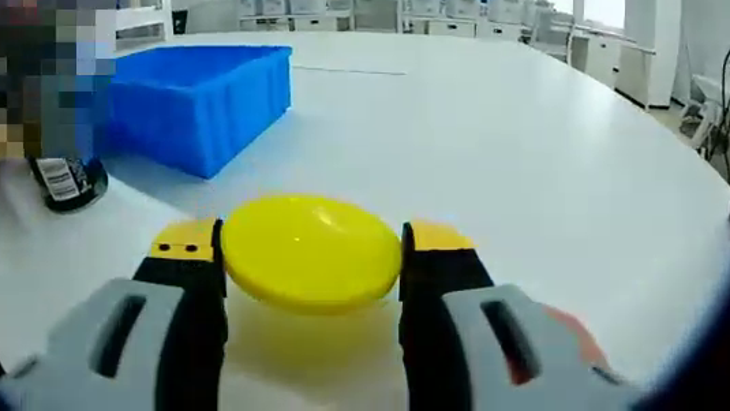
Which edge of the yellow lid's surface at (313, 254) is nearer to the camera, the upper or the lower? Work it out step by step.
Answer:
Normal (right, down, forward): x=0.14, y=-0.80, z=-0.59
Result: lower
